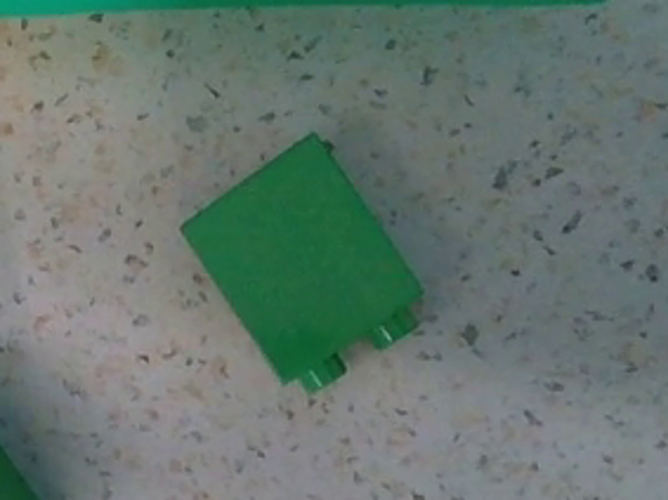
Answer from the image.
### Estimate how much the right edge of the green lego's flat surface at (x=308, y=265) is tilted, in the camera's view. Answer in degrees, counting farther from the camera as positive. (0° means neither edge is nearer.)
2

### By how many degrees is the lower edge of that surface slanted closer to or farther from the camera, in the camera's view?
closer by 7°

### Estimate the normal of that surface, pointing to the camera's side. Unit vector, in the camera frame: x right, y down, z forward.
[0.05, -0.14, -0.99]

